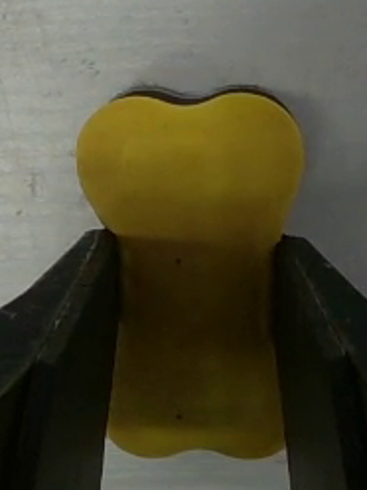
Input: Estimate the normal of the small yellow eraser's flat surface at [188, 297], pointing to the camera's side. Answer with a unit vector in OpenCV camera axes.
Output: x=-0.07, y=0.30, z=-0.95
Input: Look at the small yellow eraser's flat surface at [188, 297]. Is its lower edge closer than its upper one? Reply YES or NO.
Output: NO
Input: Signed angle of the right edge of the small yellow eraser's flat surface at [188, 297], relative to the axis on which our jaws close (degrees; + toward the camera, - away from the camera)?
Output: 3
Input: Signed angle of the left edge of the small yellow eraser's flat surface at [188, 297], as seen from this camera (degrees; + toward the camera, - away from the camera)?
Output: -4
